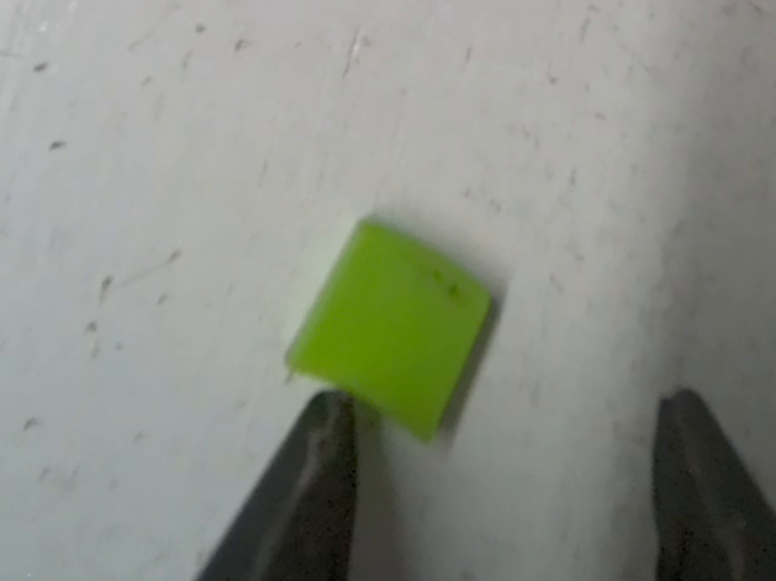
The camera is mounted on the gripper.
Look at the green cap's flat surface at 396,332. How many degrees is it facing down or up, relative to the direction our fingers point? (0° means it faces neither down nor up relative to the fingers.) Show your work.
Normal (right, down, forward): (0.10, 0.08, -0.99)
Fingers: (0.11, -0.72, 0.68)
Result: up by 42°

